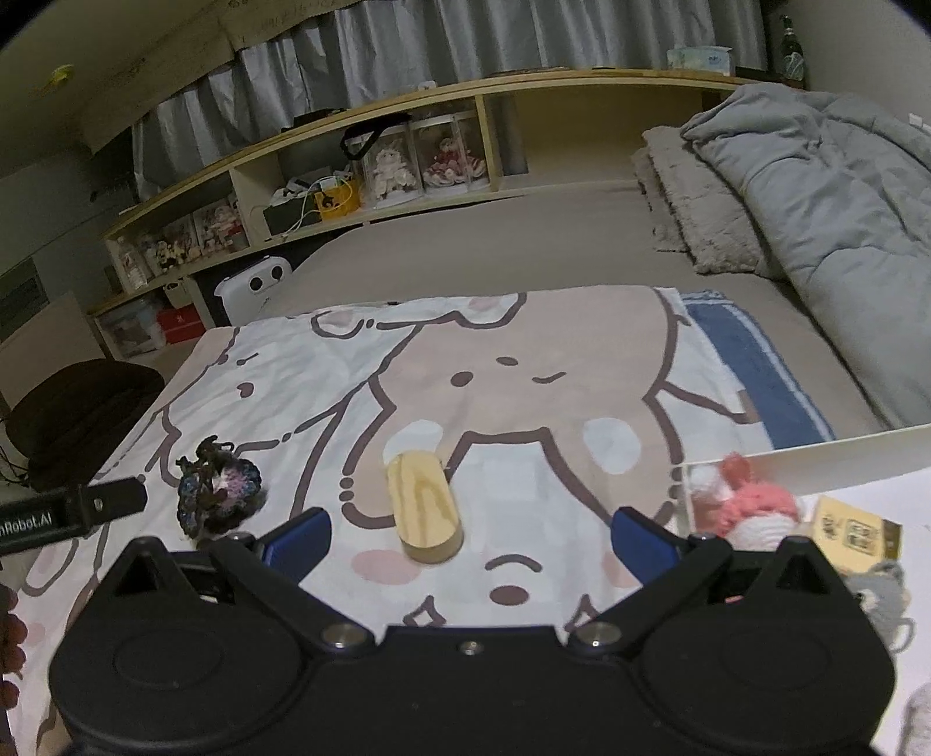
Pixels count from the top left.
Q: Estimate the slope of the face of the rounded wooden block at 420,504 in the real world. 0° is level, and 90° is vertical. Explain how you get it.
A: Normal (right, down, forward): x=-0.12, y=-0.78, z=-0.61
Up: x=-0.18, y=-0.78, z=-0.60
Result: 3°.
